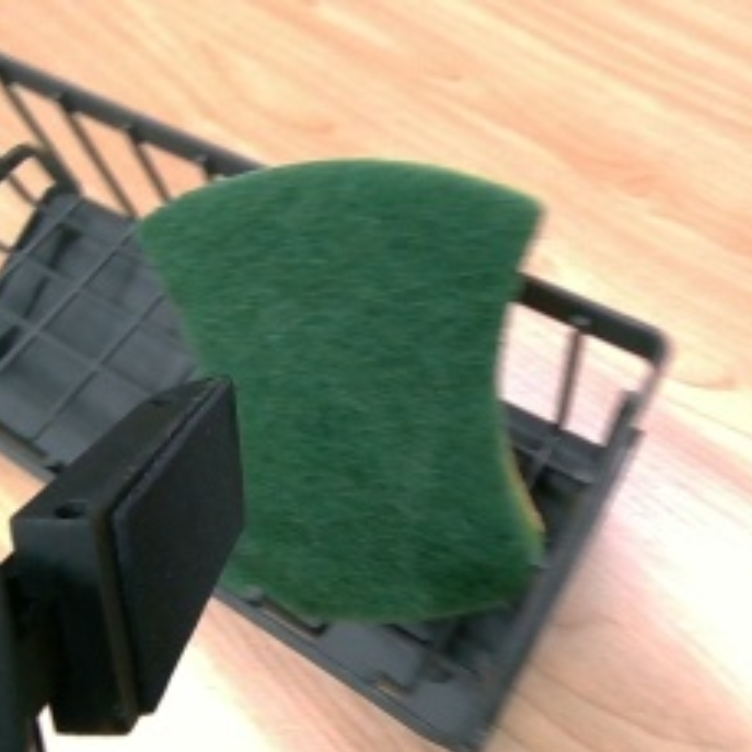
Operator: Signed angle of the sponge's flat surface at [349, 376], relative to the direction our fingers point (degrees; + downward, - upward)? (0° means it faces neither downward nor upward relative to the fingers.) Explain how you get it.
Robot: Normal (right, down, forward): (-0.11, 0.32, -0.94)
Fingers: (0.09, -0.28, 0.95)
Result: 2
